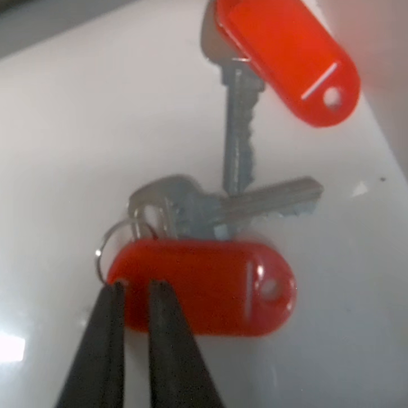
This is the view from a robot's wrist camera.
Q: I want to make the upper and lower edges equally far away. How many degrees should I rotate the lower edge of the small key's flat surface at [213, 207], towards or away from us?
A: Turn it 4° towards us
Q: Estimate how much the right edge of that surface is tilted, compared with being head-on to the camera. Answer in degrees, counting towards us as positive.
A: -13
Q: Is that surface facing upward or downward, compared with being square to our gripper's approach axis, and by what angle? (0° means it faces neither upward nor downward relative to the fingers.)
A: 39° upward
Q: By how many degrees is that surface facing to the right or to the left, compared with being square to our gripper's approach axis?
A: 1° to the right
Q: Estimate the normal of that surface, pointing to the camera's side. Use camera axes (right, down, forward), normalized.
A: [0.20, 0.06, -0.98]
